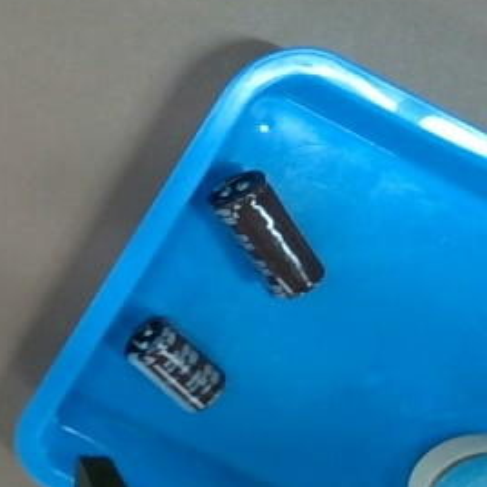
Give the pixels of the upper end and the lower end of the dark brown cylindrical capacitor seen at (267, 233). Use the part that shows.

(230, 178) and (306, 291)

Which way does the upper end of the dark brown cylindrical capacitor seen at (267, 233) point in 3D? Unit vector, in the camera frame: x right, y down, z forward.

(-0.48, -0.77, -0.42)

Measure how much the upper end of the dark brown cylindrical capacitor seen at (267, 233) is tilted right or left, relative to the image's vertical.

Left by 34°

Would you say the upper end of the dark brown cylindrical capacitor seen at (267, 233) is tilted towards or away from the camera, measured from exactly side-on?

Towards

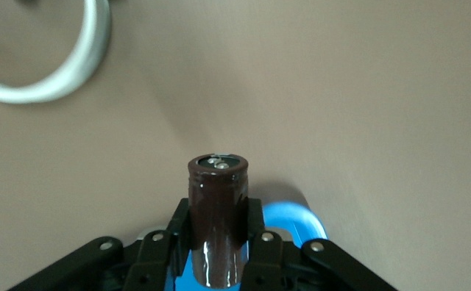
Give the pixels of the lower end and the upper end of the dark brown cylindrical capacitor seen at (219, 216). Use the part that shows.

(220, 288) and (219, 153)

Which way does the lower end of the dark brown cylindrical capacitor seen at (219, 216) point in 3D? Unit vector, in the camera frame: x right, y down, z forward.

(0.00, 0.97, 0.25)

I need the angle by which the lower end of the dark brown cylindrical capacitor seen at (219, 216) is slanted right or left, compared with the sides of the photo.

Right by 1°

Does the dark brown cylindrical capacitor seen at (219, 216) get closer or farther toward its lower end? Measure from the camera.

Farther

